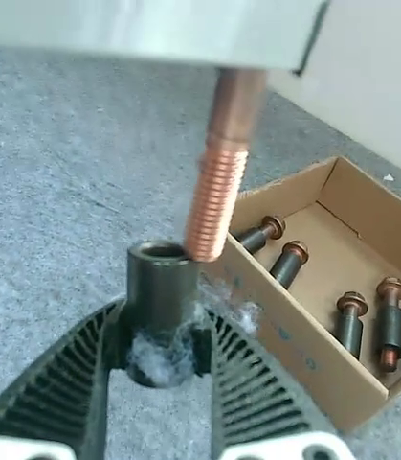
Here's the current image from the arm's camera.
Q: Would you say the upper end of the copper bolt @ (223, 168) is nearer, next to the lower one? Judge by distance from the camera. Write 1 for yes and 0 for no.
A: 1
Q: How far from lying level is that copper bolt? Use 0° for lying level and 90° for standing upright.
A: 69 deg
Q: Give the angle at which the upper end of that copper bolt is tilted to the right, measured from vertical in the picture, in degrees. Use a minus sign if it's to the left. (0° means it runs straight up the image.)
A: 13
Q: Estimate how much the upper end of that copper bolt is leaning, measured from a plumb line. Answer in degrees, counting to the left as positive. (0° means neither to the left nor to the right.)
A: 3
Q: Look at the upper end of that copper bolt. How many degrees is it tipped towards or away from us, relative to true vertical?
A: Away by 21 deg
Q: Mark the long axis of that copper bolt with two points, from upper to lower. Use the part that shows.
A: (246, 67) and (201, 261)
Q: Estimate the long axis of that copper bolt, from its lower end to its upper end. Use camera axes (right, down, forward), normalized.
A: (0.20, -0.90, -0.39)
